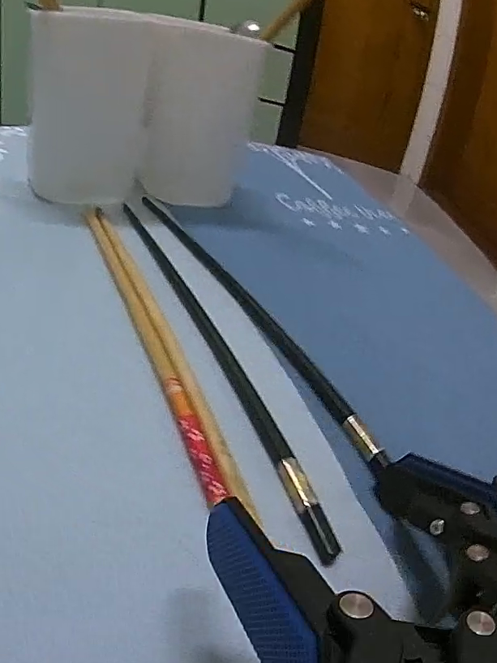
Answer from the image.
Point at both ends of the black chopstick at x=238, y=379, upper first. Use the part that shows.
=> x=124, y=207 and x=333, y=561
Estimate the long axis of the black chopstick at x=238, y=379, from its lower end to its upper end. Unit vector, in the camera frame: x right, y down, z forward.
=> x=-0.46, y=-0.64, z=0.61
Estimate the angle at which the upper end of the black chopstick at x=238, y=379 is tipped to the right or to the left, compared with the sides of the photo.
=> to the left by 31 degrees
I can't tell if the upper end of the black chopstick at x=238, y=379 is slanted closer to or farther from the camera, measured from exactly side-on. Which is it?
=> farther from the camera
